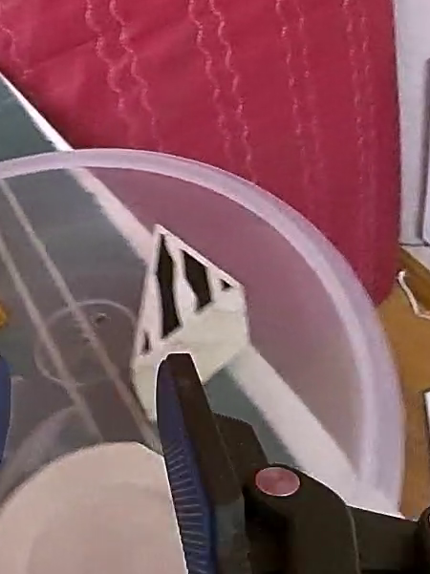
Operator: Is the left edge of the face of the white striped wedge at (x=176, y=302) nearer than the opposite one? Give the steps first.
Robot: Normal (right, down, forward): (-0.11, -0.63, -0.77)
Result: no
